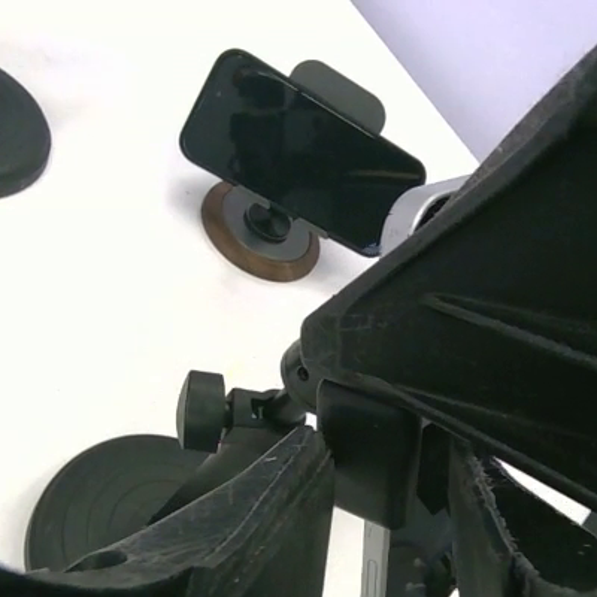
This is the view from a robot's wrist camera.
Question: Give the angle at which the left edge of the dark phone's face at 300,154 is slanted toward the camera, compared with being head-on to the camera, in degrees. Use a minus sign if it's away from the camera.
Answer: 4

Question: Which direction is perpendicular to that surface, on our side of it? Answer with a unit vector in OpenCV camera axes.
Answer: x=0.06, y=0.26, z=-0.96

